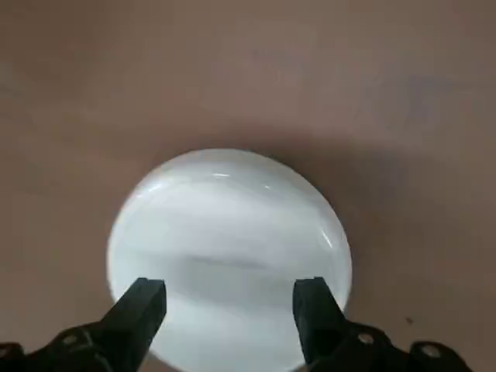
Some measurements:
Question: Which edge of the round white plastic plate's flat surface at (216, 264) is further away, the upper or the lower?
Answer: The lower edge.

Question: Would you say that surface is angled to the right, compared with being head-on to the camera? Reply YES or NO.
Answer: NO

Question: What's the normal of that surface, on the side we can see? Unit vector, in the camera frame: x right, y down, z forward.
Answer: x=-0.17, y=0.20, z=-0.96

